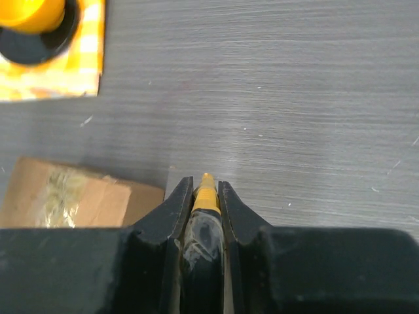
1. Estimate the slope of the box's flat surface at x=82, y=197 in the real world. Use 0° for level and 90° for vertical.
2 degrees
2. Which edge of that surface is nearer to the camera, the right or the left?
the right edge
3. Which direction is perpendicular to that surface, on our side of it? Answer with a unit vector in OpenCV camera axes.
x=-0.23, y=-0.17, z=-0.96
